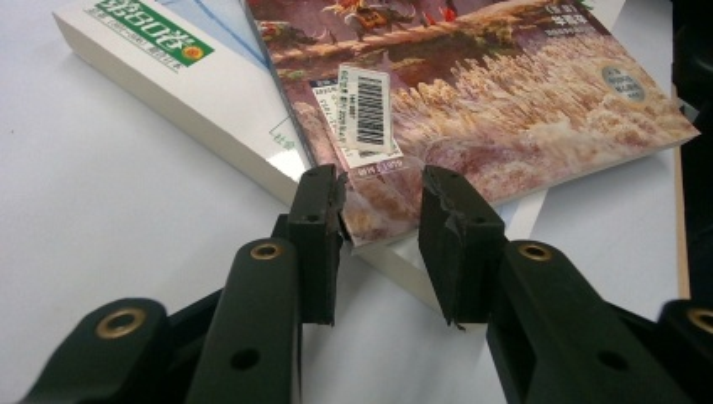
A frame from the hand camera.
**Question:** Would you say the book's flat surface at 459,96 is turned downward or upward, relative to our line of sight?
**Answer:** Up

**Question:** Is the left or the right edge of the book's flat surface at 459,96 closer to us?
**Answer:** Left

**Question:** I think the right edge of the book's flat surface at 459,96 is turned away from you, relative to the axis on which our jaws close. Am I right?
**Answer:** Yes

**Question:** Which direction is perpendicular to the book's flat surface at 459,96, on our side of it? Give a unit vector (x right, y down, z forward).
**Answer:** x=0.20, y=-0.48, z=-0.86

